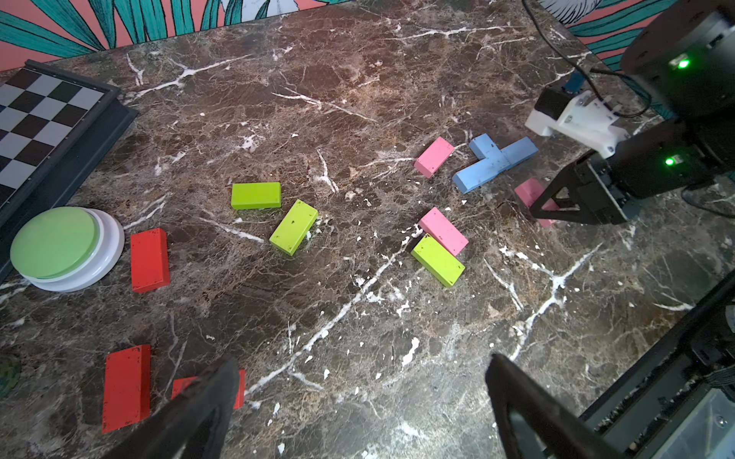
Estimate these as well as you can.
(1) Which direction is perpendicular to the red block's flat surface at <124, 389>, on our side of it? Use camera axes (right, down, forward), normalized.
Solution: [0.10, -0.36, -0.93]
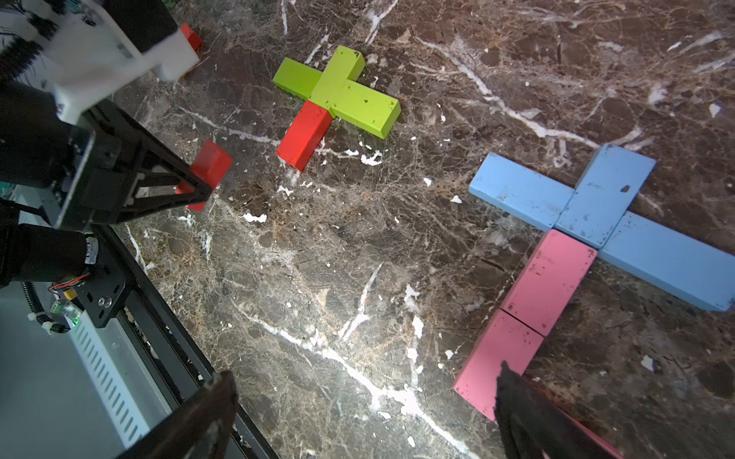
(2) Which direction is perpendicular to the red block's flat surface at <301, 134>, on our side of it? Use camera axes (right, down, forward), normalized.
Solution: [-0.30, -0.19, -0.94]
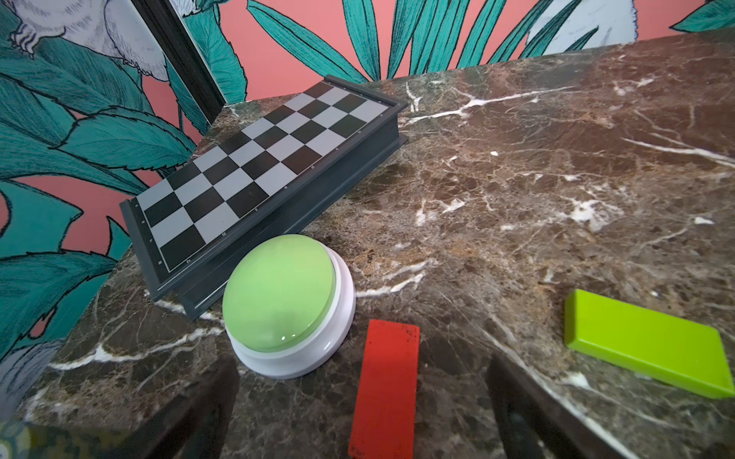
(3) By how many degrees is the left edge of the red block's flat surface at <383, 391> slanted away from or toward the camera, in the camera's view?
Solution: 7° away from the camera
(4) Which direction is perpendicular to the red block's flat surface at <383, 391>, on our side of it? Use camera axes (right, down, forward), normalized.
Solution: [-0.18, -0.60, -0.78]
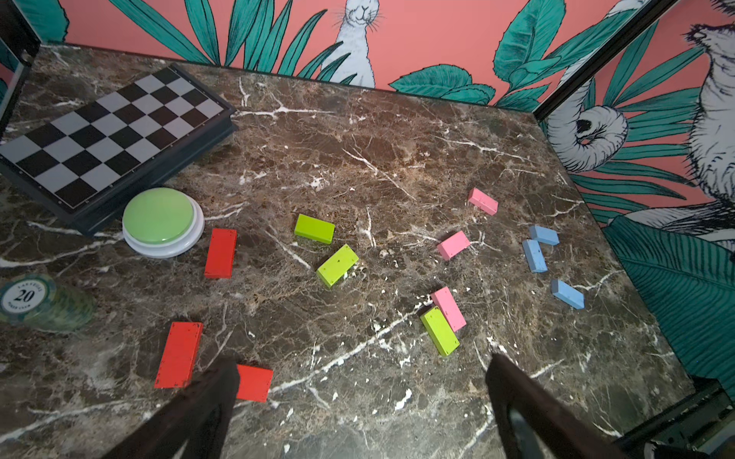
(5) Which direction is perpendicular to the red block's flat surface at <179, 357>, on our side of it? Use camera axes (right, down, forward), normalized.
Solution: [0.30, -0.42, -0.86]
